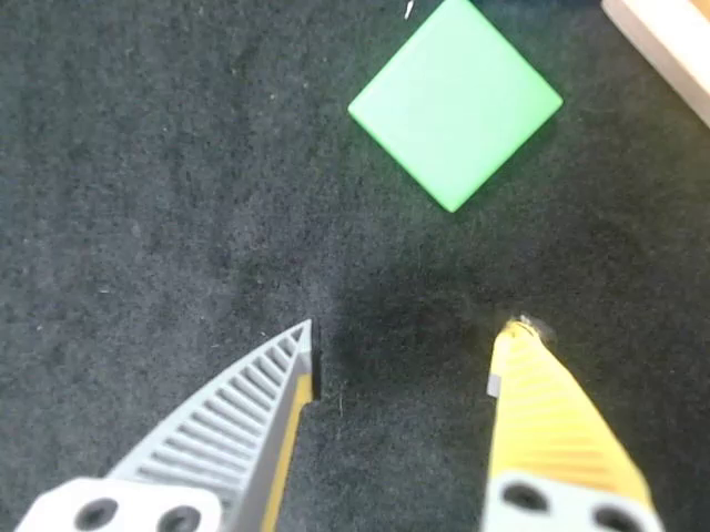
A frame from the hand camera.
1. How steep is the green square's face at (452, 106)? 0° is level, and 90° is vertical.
1°
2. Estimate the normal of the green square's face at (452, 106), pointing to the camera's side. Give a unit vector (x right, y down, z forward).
(-0.04, 0.15, -0.99)
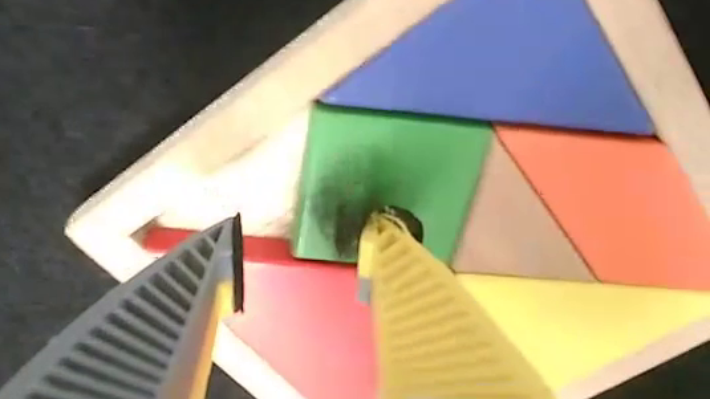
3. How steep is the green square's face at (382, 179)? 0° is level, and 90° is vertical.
2°
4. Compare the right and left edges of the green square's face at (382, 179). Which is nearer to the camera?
left
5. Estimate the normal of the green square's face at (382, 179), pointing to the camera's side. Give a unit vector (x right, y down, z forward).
(0.13, 0.57, -0.81)
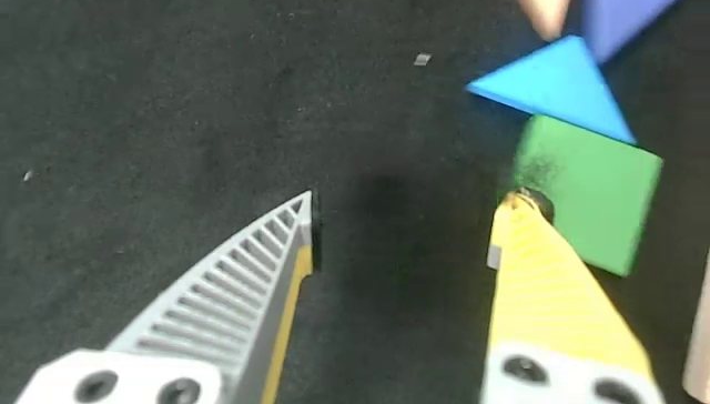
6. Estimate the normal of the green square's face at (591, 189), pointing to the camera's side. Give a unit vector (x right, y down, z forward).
(0.00, 0.09, -1.00)
